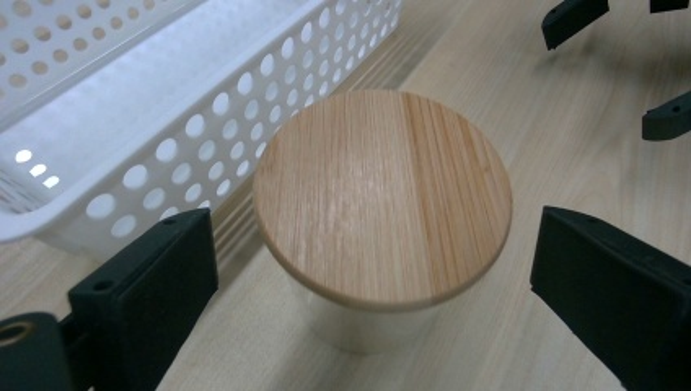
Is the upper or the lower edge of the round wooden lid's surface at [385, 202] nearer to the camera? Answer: Lower
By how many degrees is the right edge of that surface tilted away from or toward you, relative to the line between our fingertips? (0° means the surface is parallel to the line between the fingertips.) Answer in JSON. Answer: {"direction": "none", "degrees": 0}
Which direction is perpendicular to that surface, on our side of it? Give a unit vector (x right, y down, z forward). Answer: x=0.00, y=-0.58, z=-0.82
